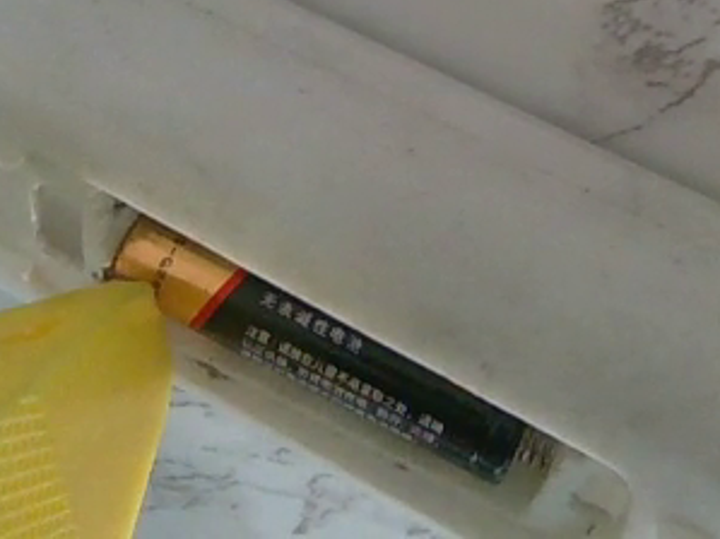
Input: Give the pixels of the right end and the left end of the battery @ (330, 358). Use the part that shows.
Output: (544, 471) and (119, 245)
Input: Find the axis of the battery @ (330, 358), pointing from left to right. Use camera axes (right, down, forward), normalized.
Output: (0.88, 0.46, -0.11)
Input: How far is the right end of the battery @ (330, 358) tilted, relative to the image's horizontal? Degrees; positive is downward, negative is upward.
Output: 28
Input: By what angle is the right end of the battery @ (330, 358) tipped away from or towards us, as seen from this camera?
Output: towards by 6°
